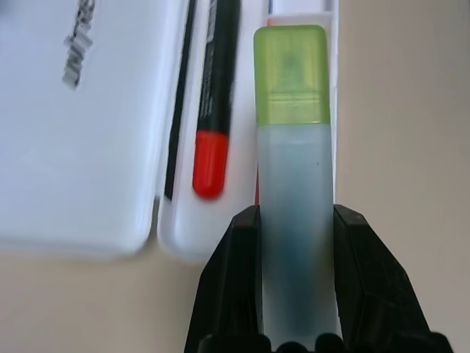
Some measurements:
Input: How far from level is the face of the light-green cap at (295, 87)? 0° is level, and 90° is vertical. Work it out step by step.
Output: Normal (right, down, forward): [-0.10, -0.14, -0.99]
Up: [-0.21, -0.32, -0.92]
Result: 13°
